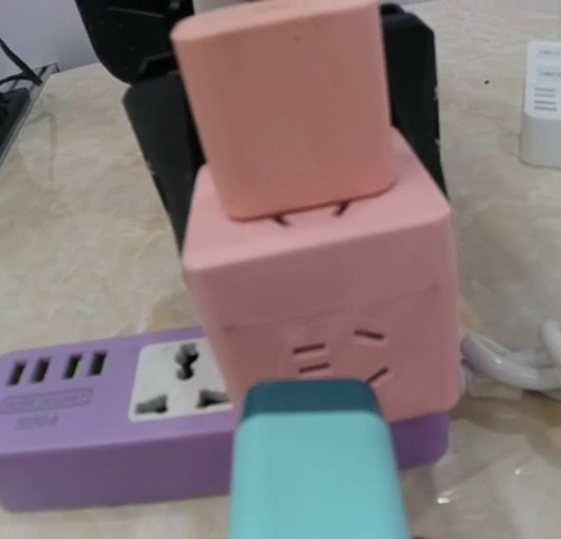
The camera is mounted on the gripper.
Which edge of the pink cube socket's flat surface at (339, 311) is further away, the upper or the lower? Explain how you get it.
Normal (right, down, forward): x=0.03, y=0.51, z=-0.86
Result: The lower edge
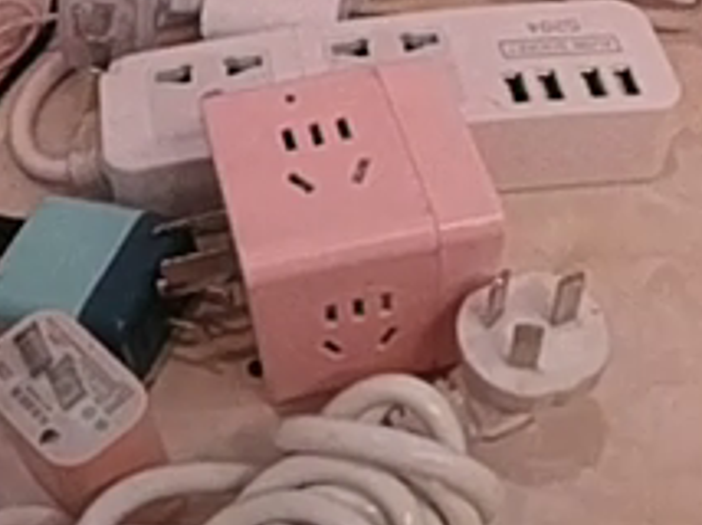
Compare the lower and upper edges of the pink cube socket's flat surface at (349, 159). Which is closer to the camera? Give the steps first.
Normal (right, down, forward): x=-0.04, y=-0.60, z=-0.80
Result: The lower edge
